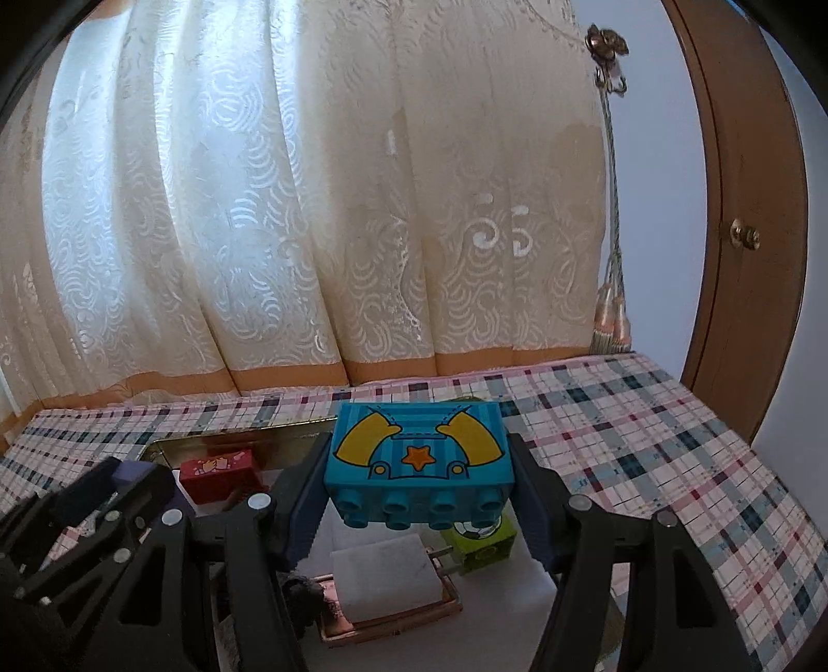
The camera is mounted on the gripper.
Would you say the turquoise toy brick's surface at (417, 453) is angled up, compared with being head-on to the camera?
yes
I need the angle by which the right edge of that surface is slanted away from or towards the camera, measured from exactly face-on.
towards the camera by 2 degrees
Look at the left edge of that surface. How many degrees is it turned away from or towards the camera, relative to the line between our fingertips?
away from the camera by 2 degrees
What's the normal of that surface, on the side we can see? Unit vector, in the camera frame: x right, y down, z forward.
[-0.04, -0.83, -0.55]
